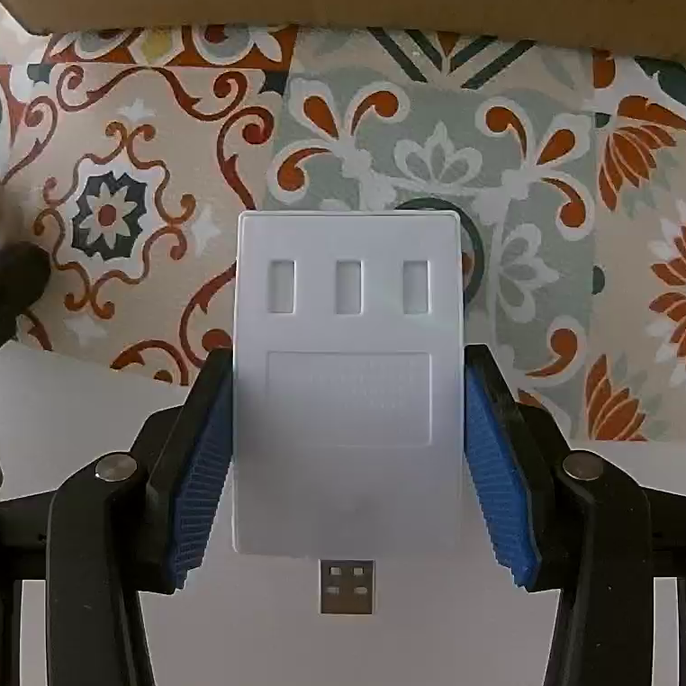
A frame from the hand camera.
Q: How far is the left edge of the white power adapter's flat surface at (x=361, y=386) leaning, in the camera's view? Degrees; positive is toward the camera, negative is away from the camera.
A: 0
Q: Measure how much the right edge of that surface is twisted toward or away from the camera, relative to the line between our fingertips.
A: Toward by 1°.
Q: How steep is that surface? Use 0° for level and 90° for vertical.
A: 3°.
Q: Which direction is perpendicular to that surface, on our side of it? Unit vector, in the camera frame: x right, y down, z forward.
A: (-0.03, -0.02, -1.00)
